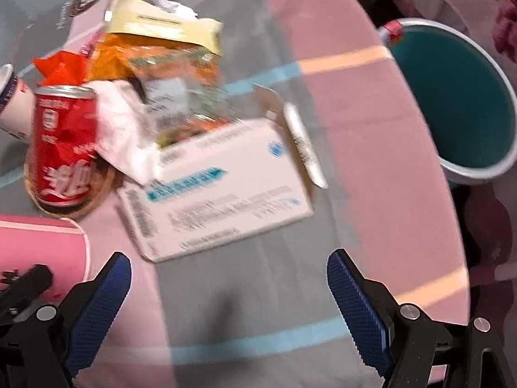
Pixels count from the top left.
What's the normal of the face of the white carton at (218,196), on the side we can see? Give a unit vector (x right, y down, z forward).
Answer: x=-0.02, y=0.19, z=-0.98
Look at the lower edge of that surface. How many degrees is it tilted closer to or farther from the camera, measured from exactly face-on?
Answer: 12° farther
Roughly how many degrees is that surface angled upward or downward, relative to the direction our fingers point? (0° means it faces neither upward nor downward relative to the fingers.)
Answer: 6° up
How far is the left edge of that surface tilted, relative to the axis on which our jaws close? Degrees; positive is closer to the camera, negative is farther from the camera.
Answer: -7
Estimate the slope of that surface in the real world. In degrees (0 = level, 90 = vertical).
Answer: 26°
